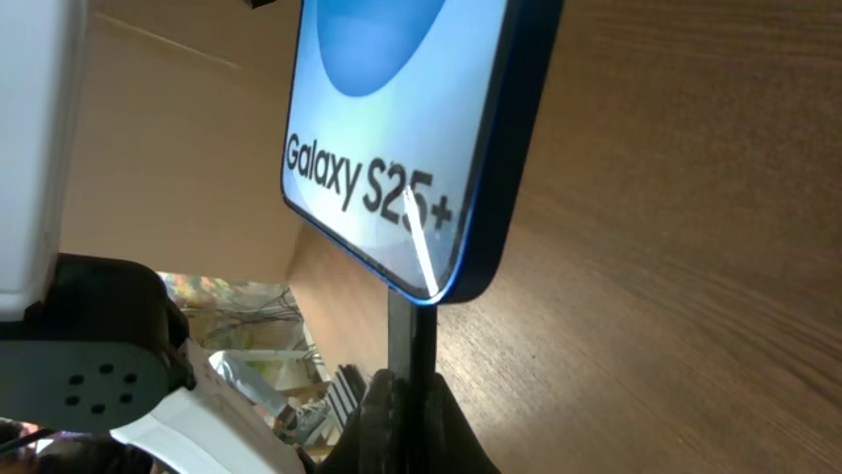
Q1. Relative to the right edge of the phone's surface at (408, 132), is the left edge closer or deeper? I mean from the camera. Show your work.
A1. Normal (right, down, forward): x=-0.80, y=-0.04, z=-0.60
Result: Deeper

